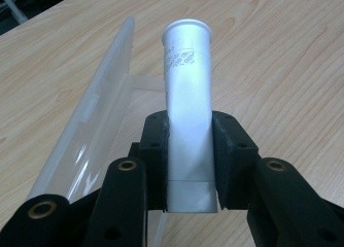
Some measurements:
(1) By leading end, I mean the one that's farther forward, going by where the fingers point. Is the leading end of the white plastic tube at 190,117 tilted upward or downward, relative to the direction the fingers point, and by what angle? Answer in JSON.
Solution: {"direction": "up", "degrees": 58}
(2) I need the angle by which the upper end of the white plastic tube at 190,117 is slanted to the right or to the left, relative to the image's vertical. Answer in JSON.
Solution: {"direction": "none", "degrees": 0}
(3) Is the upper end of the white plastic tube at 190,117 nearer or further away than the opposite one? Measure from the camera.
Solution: further away
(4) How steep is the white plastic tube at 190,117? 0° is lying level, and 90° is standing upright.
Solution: 16°
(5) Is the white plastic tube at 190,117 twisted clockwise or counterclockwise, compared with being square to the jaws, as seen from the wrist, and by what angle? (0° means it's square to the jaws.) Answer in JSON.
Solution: {"direction": "CW", "degrees": 1}
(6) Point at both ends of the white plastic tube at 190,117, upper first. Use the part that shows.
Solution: 189,19 and 191,212
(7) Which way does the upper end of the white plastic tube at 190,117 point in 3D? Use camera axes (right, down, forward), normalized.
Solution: x=0.01, y=-0.97, z=0.25
